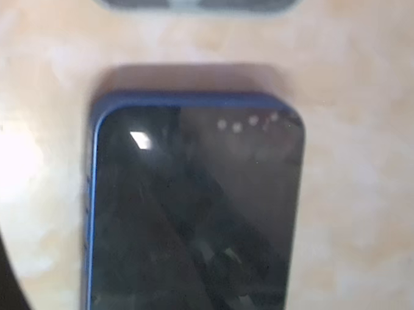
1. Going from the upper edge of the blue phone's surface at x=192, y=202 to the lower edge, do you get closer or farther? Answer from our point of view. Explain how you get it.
Normal (right, down, forward): x=0.43, y=0.55, z=-0.72
Result: Farther
